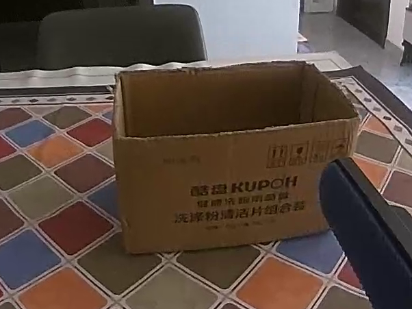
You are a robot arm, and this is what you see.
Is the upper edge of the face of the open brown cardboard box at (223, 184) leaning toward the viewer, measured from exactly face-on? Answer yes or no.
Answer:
yes
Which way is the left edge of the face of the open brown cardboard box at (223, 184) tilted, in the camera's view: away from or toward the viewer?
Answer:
toward
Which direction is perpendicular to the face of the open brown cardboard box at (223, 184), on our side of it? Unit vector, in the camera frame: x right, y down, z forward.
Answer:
(0.13, 0.58, -0.81)
